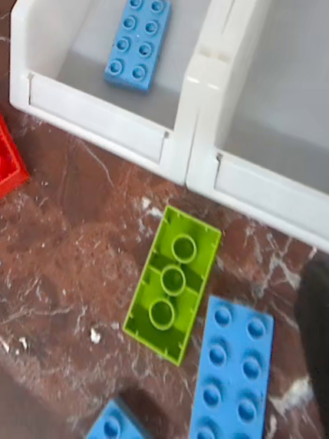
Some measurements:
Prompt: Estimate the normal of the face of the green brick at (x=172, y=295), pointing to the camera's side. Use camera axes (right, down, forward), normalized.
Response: x=-0.09, y=-0.13, z=-0.99

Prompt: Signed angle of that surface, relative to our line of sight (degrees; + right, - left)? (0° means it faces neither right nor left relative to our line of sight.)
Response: -4

